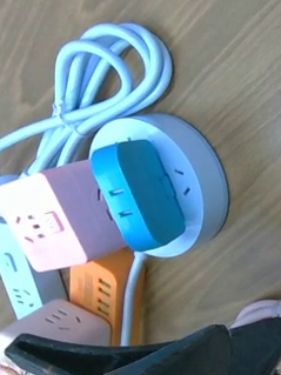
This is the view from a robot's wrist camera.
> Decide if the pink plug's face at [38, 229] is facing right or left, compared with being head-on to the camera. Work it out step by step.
Normal (right, down, forward): [-0.70, 0.28, -0.66]
Result: left
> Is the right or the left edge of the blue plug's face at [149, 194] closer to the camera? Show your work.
Normal (right, down, forward): [0.82, -0.30, -0.48]
Result: left
